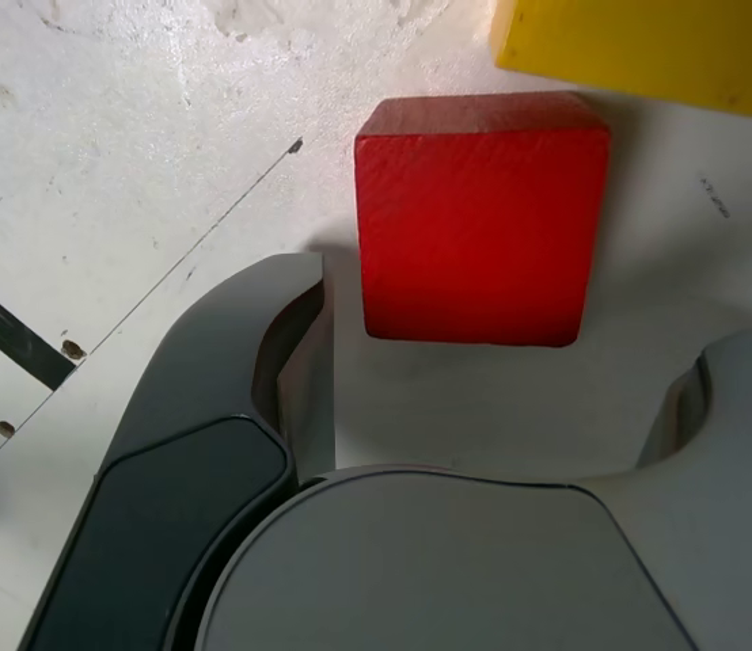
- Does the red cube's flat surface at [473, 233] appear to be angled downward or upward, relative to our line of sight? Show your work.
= Normal (right, down, forward): (-0.16, 0.48, -0.87)
Result: down
